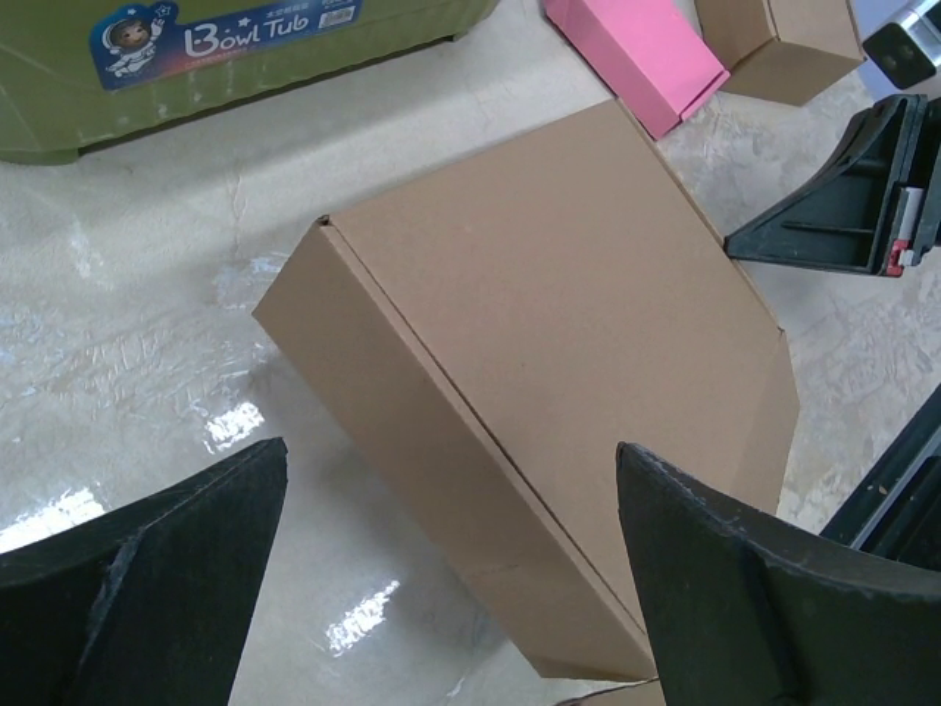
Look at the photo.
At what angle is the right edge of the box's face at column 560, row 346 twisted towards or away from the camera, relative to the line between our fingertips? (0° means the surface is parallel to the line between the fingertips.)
36 degrees away from the camera

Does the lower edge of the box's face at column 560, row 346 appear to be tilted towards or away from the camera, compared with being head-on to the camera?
Towards the camera

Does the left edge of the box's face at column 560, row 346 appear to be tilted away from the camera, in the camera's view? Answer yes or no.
No

